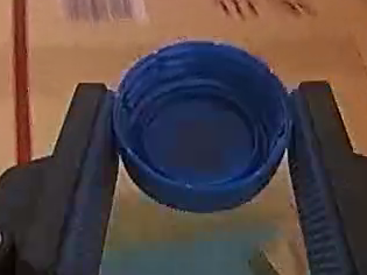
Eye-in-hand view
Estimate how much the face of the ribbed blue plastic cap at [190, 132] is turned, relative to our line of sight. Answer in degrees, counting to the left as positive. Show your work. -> Normal (right, down, forward): (0.05, -0.16, -0.99)
Result: -3
